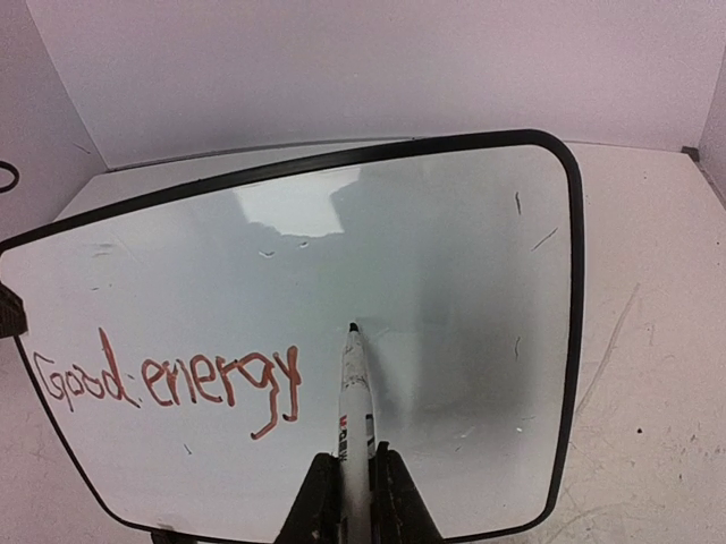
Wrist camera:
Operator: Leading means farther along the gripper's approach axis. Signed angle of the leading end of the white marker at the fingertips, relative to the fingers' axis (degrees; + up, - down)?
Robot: -8
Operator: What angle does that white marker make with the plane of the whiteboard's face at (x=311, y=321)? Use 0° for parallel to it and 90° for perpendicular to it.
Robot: 84 degrees
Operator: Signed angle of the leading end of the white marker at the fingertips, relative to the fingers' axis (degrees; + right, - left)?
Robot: 0
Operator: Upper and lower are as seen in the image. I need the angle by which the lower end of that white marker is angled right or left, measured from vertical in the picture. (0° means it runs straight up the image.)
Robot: 0 degrees
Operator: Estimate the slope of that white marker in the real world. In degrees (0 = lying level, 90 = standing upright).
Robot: 28 degrees
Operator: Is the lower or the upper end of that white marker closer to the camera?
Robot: lower
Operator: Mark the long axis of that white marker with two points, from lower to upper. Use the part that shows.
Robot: (x=356, y=543) and (x=356, y=323)
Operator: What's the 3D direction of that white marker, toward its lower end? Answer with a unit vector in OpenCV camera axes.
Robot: x=0.02, y=0.32, z=-0.95
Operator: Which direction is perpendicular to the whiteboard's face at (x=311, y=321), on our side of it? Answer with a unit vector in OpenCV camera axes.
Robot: x=-0.07, y=0.27, z=-0.96
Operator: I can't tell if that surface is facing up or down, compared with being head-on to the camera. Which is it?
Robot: down
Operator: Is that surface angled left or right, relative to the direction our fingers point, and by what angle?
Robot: 5 degrees left
